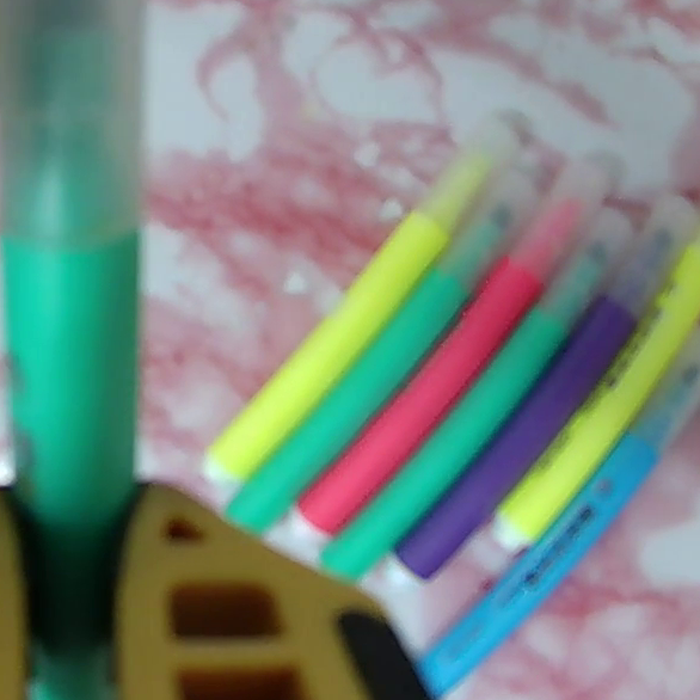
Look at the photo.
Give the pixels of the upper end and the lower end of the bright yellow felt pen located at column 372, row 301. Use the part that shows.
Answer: column 510, row 108 and column 216, row 481
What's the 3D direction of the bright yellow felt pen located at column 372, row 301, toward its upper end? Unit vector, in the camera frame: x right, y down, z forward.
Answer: [0.64, -0.77, -0.01]
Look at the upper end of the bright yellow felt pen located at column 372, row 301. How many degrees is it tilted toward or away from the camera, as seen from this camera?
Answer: 3° away
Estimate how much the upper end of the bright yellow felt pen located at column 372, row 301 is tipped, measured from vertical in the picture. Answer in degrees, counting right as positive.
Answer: 38
